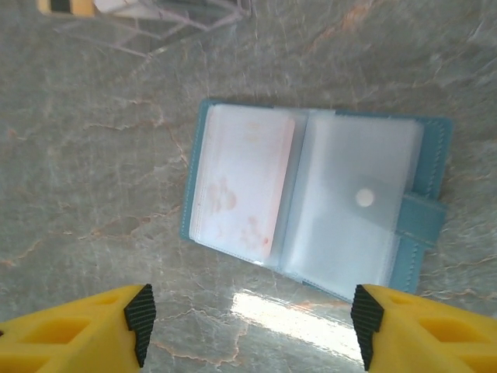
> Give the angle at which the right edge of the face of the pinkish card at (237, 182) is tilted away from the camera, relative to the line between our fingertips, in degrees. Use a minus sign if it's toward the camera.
-28
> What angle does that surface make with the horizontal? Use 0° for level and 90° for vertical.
1 degree
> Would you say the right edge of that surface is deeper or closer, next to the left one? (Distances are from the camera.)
closer
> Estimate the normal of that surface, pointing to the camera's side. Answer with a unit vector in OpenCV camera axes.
x=-0.47, y=0.01, z=-0.88
